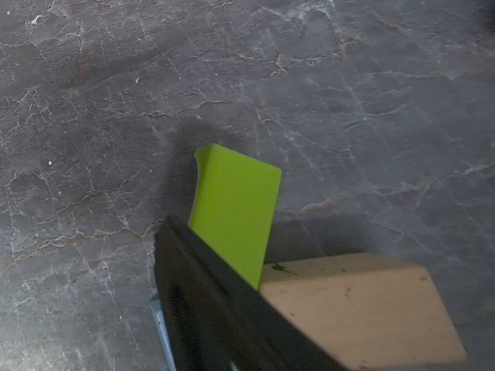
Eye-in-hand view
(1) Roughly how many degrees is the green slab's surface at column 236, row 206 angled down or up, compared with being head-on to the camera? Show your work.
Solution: Normal (right, down, forward): [0.38, -0.04, -0.92]
Result: 0 degrees
